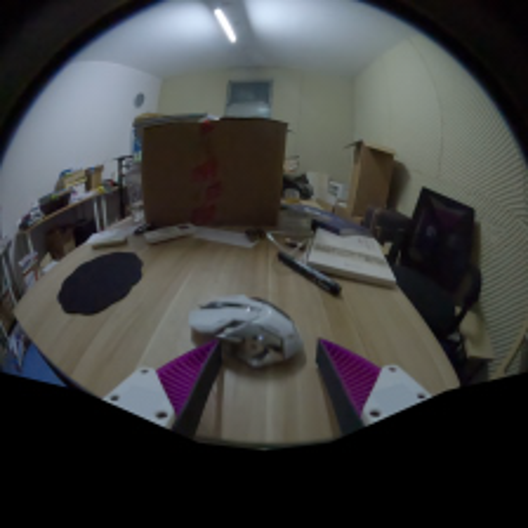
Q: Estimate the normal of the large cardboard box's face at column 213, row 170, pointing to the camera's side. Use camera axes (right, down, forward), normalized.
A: x=0.10, y=0.48, z=-0.87
